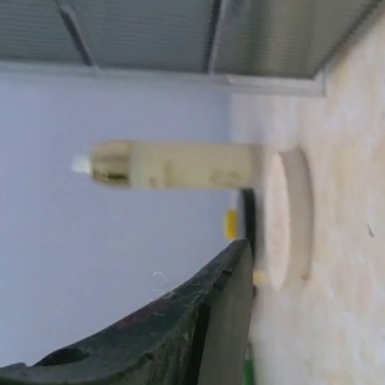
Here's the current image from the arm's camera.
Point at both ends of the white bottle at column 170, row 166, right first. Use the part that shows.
column 258, row 167 and column 74, row 164
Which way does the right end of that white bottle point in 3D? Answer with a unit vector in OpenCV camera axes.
x=1.00, y=0.01, z=0.00
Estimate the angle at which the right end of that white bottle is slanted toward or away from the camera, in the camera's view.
2° toward.
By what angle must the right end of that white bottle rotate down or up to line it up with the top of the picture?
Turn it 1° up.
